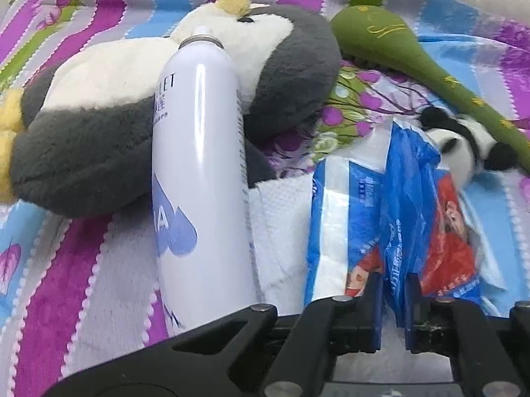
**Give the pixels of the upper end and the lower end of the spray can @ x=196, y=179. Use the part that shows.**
x=202, y=27 and x=213, y=331

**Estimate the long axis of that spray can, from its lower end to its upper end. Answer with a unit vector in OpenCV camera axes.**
(-0.10, -0.96, 0.25)

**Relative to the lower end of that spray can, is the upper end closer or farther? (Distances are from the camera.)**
Farther

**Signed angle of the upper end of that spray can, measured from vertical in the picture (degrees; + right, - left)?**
-2

